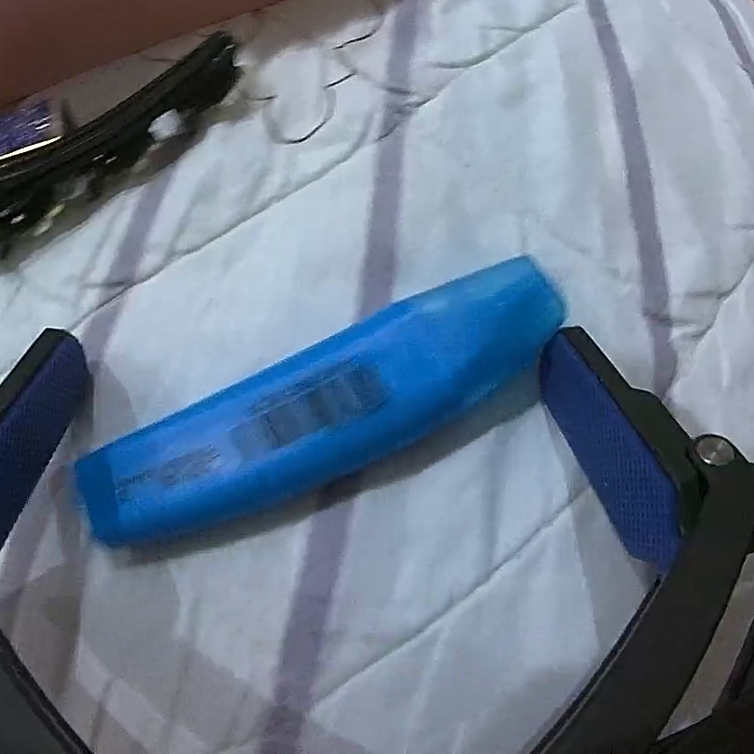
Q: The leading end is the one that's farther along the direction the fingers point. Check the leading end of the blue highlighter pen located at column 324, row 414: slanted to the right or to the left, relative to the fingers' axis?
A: right
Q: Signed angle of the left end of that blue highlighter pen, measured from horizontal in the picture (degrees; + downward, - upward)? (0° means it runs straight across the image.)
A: 27
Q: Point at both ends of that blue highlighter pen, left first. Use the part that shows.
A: column 84, row 516 and column 550, row 281
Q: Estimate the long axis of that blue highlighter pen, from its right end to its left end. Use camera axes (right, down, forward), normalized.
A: [-0.87, 0.48, -0.10]
